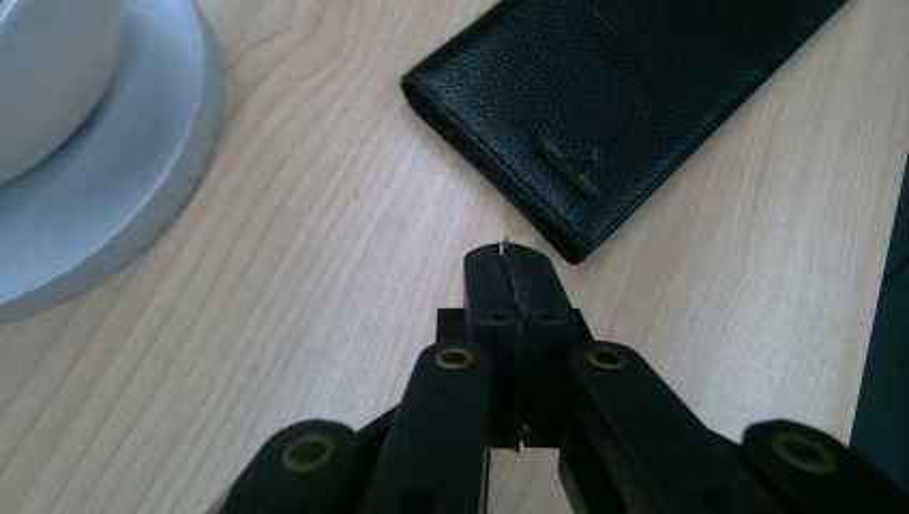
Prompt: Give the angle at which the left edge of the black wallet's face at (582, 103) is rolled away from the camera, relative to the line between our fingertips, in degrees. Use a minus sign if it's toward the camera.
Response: -4

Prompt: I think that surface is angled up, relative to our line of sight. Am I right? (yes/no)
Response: yes

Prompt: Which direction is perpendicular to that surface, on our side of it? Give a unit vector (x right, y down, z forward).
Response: [0.06, -0.24, -0.97]

